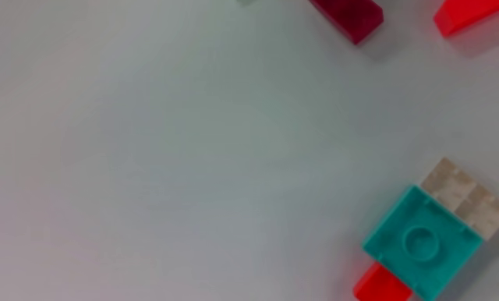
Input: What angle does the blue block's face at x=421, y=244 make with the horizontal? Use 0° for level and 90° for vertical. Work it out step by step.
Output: Normal (right, down, forward): (-0.14, -0.10, -0.99)
Up: (-0.14, -0.04, -0.99)
Result: 3°
